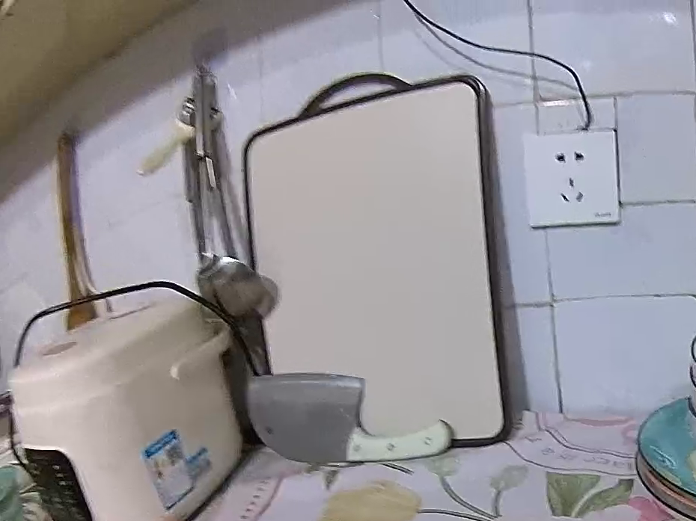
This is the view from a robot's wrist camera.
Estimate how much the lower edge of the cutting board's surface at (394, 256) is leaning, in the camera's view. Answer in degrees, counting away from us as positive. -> 2
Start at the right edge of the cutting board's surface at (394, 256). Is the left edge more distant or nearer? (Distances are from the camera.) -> More distant
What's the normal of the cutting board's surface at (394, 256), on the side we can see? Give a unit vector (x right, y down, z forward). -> x=-0.47, y=0.04, z=-0.88
